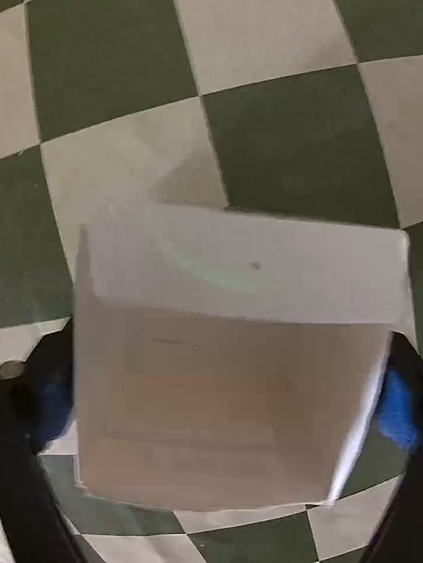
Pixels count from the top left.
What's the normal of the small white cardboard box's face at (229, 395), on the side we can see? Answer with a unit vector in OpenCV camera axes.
(0.00, 0.14, -0.99)
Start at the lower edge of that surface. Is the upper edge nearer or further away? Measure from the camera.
nearer
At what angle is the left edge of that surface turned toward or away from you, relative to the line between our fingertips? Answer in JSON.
{"direction": "toward", "degrees": 1}
